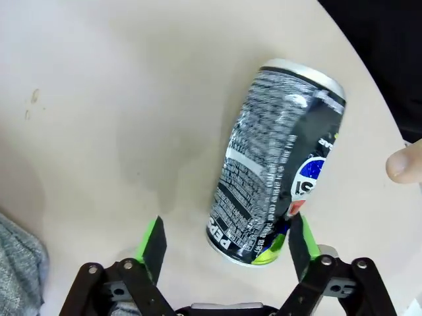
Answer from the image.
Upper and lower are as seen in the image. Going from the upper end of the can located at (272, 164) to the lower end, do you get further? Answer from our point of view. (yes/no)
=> Yes
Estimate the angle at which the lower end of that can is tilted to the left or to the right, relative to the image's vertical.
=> 22° left
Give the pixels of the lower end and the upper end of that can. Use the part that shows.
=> (229, 259) and (308, 67)
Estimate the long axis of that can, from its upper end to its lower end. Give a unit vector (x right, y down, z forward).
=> (-0.31, 0.91, 0.28)
